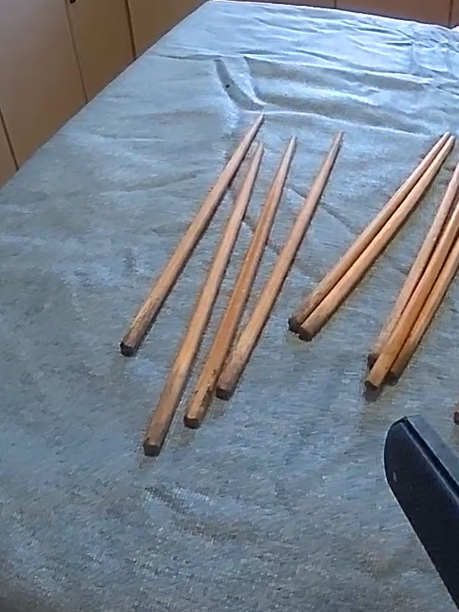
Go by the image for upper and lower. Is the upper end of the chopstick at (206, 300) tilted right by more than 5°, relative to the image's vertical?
yes

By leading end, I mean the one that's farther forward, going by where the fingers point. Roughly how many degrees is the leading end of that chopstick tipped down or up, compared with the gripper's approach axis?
31° up

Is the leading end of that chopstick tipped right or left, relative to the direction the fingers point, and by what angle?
21° right

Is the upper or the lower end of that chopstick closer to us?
lower

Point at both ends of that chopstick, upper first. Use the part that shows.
(262, 145) and (147, 455)

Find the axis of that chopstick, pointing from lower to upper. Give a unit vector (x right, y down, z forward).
(0.23, -0.73, 0.65)

